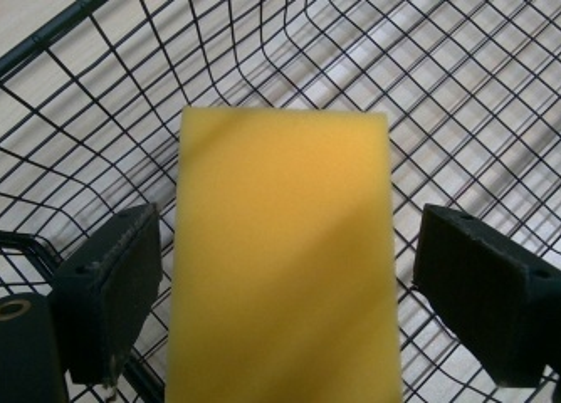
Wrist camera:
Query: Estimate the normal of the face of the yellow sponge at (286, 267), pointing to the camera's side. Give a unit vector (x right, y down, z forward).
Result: x=0.05, y=-0.21, z=-0.98
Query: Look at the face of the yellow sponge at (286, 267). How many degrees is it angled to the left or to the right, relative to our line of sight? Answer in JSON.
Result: {"direction": "right", "degrees": 4}
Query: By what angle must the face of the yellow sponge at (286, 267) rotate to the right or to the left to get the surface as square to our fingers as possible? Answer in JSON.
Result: {"turn": "right", "degrees": 1}
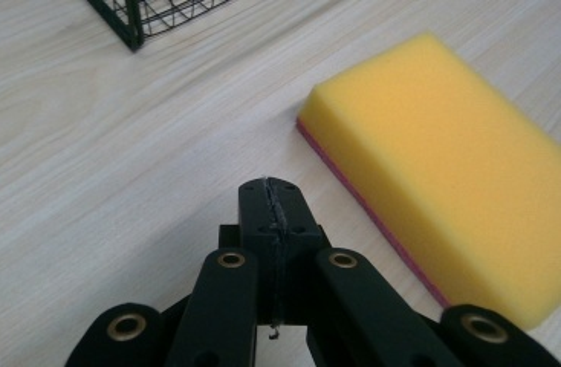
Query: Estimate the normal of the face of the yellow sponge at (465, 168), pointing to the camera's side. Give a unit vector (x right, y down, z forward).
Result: x=0.19, y=-0.39, z=-0.90
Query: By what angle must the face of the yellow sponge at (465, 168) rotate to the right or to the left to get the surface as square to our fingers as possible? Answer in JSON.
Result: {"turn": "left", "degrees": 5}
